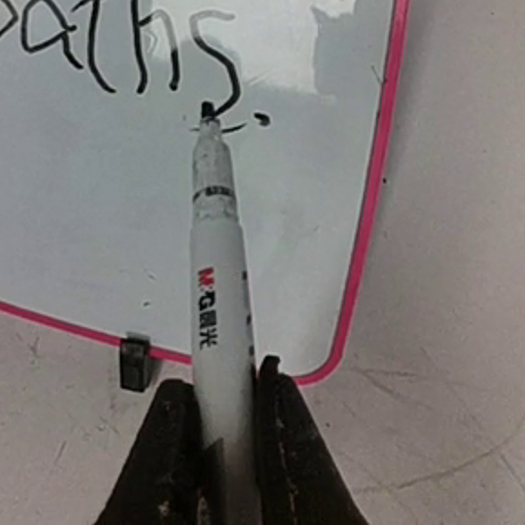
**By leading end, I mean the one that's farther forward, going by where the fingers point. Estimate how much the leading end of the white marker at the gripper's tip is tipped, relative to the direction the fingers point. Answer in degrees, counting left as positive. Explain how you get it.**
Ends: upper 208,104; lower 235,524
Axis, lower to upper (right, down, forward): x=-0.10, y=-0.79, z=0.60
Fingers: x=-0.05, y=-0.67, z=0.74
Result: 3

